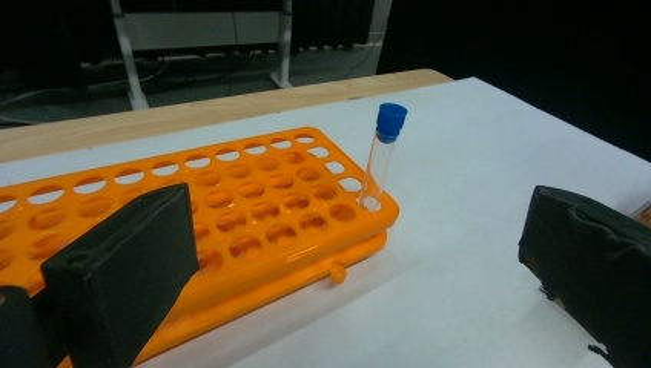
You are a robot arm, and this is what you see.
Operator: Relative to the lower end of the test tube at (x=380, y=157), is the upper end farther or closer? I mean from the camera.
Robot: closer
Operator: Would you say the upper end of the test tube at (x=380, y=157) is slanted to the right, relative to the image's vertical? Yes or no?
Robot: yes
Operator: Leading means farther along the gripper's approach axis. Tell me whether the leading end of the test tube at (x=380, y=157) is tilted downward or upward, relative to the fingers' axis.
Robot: downward
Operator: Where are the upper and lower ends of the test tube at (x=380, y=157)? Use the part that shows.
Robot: (x=394, y=103) and (x=366, y=210)
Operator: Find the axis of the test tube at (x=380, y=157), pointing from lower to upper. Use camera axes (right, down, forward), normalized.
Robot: x=0.11, y=-0.77, z=-0.63
